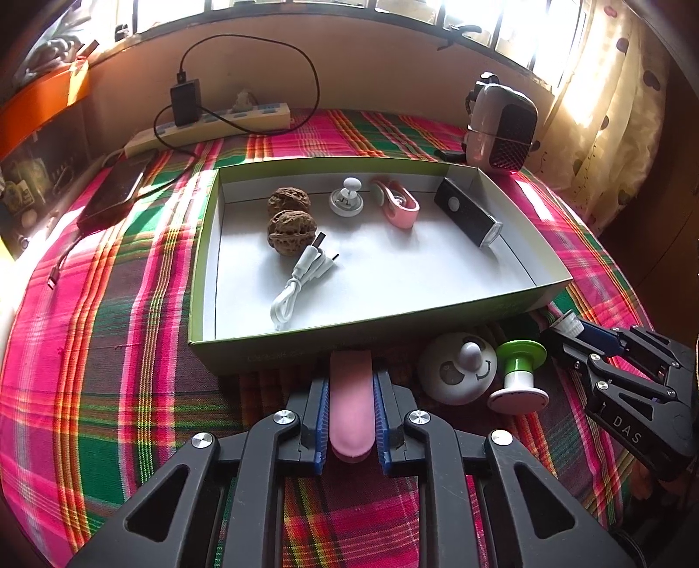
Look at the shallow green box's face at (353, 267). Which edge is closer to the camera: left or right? The left edge.
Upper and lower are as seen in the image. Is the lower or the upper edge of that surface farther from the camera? The upper edge.
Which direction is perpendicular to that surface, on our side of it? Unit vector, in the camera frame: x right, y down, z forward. [0.13, -0.62, -0.78]
